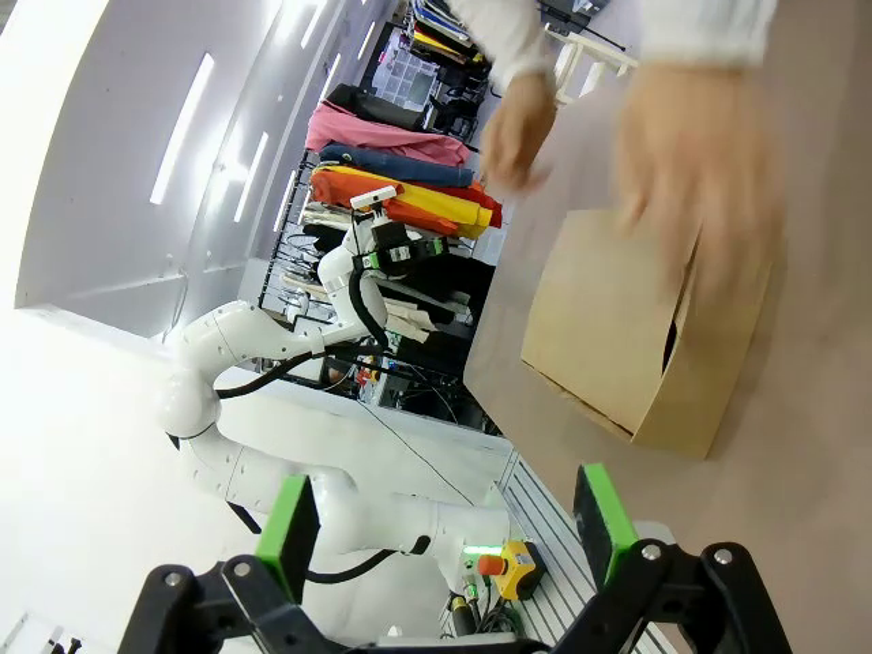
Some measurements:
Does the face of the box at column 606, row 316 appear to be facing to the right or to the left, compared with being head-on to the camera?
to the left
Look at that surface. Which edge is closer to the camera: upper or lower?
the lower edge
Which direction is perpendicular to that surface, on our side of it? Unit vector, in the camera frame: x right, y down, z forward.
(-0.94, -0.25, -0.21)
